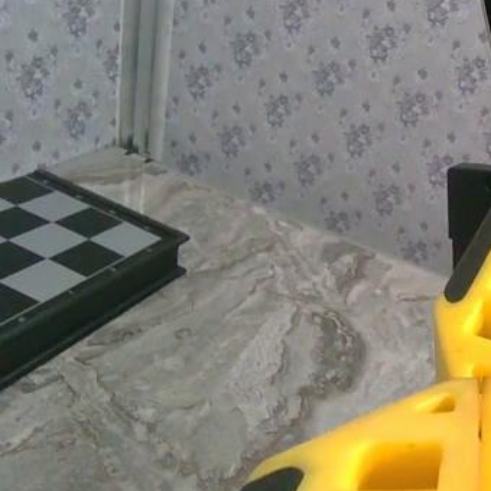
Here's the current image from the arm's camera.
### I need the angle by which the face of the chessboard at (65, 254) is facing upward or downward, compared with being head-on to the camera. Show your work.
Normal (right, down, forward): x=0.11, y=-0.82, z=-0.56
Result: 55 degrees up

